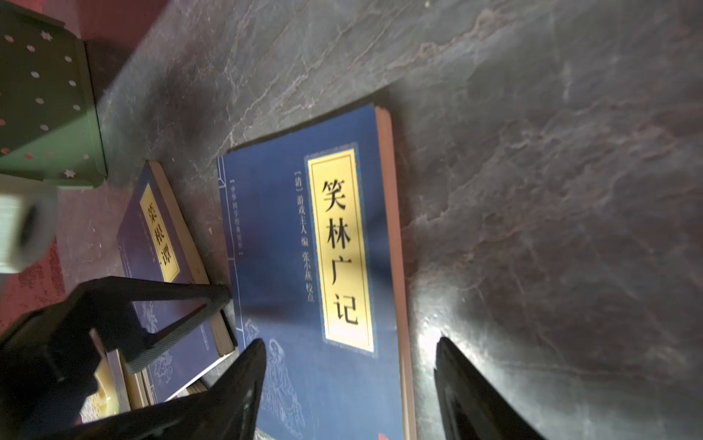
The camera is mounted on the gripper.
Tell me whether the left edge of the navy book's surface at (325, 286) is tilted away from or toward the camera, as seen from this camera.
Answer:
Away from the camera
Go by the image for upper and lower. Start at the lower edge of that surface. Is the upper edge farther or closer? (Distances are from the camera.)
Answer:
Closer
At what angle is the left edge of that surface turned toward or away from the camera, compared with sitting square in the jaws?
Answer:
35° away from the camera
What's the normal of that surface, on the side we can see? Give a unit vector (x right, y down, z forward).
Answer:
[-0.54, 0.12, -0.83]
